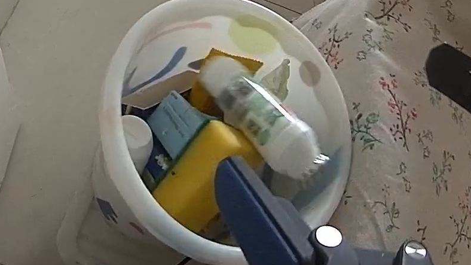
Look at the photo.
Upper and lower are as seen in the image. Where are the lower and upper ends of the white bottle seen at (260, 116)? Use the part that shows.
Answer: (313, 174) and (204, 60)
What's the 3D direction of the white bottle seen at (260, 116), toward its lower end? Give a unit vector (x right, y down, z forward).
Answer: x=0.55, y=0.63, z=-0.55
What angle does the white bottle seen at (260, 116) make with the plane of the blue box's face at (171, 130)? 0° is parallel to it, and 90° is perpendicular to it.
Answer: 3°.
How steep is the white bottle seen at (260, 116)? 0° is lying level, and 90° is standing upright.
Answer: 29°.
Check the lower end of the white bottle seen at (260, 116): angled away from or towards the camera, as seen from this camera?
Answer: Towards.
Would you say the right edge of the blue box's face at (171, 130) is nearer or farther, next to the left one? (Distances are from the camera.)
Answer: Nearer.
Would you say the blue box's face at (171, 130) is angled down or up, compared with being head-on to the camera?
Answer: Up.
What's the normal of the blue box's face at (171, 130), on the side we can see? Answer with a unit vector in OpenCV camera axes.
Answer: x=-0.54, y=-0.30, z=-0.78
